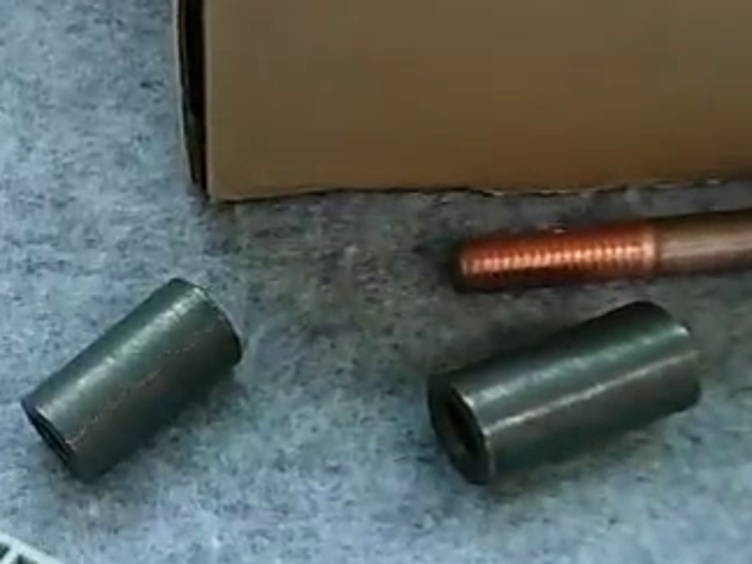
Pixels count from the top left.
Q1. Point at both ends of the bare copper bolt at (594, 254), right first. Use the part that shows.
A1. (751, 239) and (453, 267)

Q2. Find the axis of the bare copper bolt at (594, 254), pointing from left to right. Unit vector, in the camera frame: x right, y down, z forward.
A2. (0.99, -0.08, 0.11)

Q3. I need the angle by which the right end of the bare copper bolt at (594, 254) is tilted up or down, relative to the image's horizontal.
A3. up by 5°

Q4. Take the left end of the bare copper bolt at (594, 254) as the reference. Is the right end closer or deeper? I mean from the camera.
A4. deeper

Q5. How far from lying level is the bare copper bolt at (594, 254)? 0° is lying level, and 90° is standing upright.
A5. 4°

